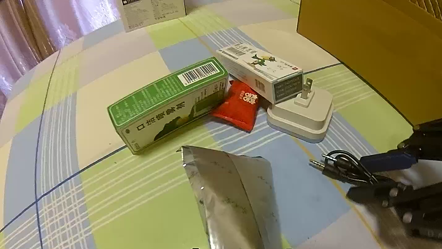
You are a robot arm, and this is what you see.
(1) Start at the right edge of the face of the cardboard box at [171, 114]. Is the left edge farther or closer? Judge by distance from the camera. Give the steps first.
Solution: Normal (right, down, forward): x=0.53, y=0.72, z=-0.44
Result: Closer.
